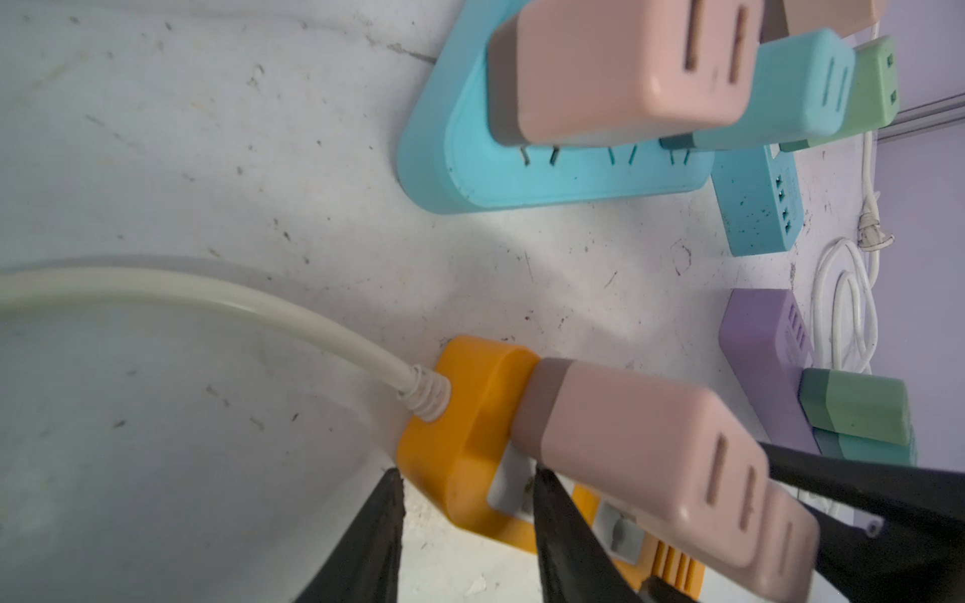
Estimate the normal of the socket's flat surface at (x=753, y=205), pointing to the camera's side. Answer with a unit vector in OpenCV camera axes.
(-0.66, 0.58, -0.48)
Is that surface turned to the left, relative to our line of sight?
Yes.
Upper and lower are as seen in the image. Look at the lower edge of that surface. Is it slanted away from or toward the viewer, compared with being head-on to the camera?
Away.
